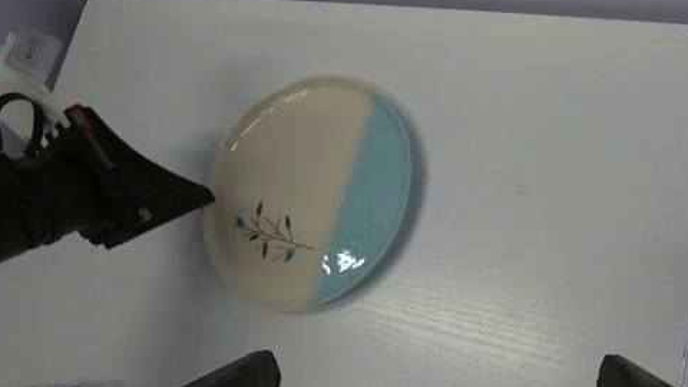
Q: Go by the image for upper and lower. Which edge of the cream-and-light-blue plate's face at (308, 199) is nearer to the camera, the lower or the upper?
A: the lower edge
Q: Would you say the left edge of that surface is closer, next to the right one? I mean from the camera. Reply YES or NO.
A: NO
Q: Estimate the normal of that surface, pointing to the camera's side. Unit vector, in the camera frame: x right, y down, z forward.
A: [-0.51, -0.32, -0.80]
